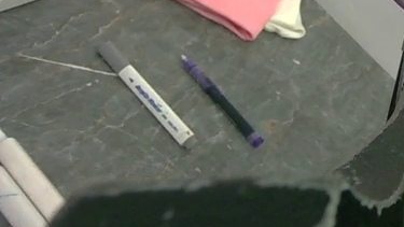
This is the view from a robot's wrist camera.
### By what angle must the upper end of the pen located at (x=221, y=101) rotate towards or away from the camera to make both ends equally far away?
turn it 22° towards the camera

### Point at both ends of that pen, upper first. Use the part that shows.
(x=181, y=55) and (x=260, y=145)

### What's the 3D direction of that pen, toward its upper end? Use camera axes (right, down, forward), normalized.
[-0.57, -0.73, 0.37]

